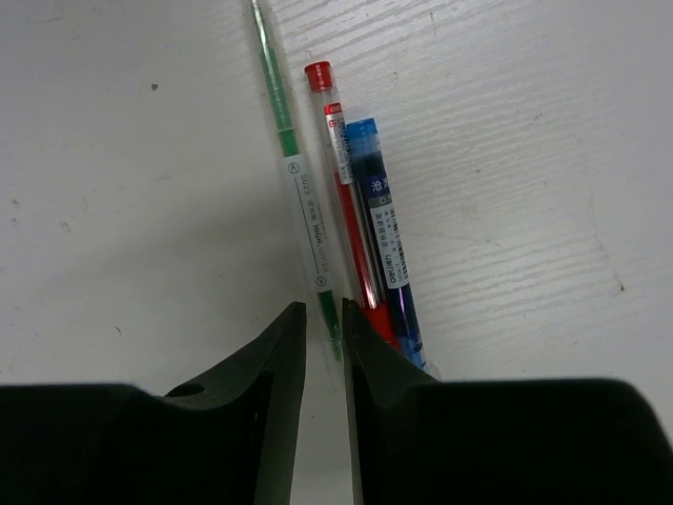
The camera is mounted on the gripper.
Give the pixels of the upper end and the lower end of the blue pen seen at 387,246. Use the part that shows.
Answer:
357,121 and 416,371
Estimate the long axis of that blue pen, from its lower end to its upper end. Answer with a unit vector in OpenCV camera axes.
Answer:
(-0.26, -0.92, -0.29)
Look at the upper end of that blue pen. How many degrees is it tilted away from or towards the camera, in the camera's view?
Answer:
19° towards
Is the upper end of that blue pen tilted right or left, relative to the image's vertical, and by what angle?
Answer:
13° left
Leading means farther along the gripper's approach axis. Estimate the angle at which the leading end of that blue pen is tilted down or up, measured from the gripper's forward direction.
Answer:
58° up
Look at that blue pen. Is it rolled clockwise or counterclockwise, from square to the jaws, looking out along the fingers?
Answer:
counterclockwise
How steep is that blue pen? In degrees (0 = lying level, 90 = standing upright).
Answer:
1°
